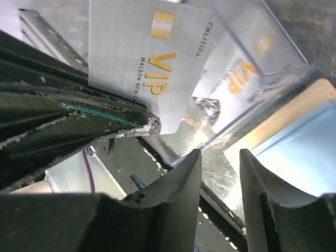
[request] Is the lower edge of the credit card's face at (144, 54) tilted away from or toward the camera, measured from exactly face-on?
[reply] Away from the camera
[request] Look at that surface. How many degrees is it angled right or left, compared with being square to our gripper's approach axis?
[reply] Right by 26 degrees
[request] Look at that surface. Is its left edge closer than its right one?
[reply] Yes
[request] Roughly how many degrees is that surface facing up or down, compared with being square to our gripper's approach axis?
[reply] Down by 2 degrees
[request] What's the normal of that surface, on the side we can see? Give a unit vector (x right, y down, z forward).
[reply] (0.29, 0.71, -0.64)
